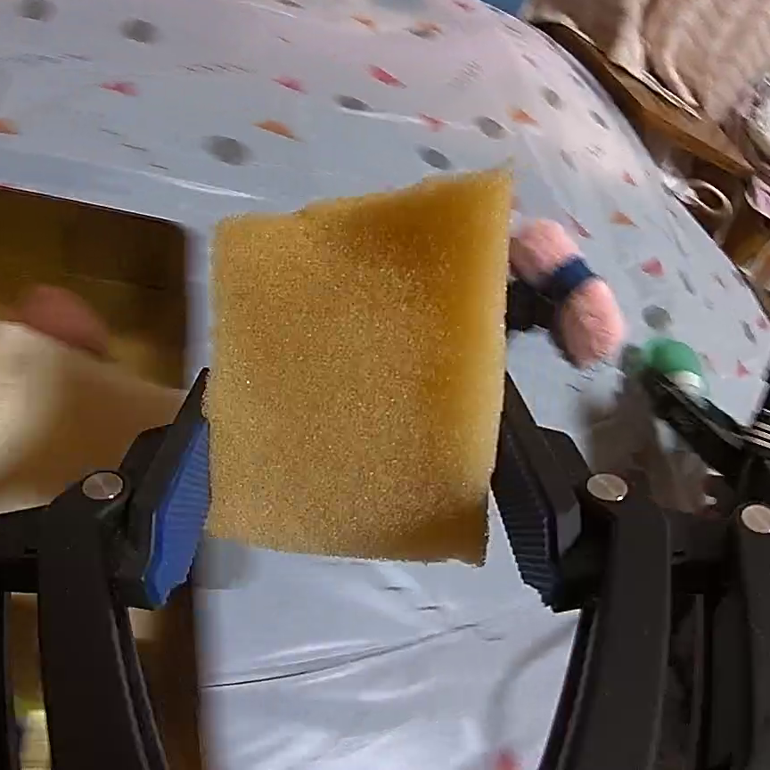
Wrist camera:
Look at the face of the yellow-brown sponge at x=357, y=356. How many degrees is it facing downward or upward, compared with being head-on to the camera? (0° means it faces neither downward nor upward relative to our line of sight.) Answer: 6 degrees downward
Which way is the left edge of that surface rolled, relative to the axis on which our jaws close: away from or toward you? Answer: away from me
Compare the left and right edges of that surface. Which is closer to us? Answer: the right edge
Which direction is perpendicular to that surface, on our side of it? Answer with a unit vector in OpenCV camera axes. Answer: (-0.15, 0.15, -0.98)
